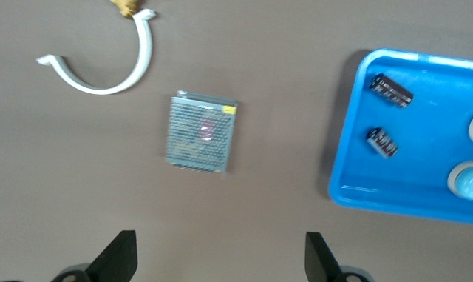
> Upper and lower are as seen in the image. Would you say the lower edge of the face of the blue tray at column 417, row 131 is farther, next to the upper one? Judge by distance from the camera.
Yes.
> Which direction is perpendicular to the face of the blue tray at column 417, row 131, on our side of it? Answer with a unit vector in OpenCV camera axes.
(-0.03, 0.29, -0.96)
